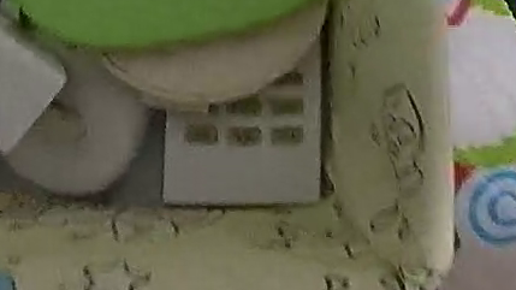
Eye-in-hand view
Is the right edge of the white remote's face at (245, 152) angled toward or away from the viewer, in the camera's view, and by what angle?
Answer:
Away by 4°.
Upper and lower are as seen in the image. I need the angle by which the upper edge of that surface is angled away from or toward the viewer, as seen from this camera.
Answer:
Toward by 3°.
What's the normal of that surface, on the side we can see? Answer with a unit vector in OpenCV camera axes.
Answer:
(0.08, 0.05, -1.00)
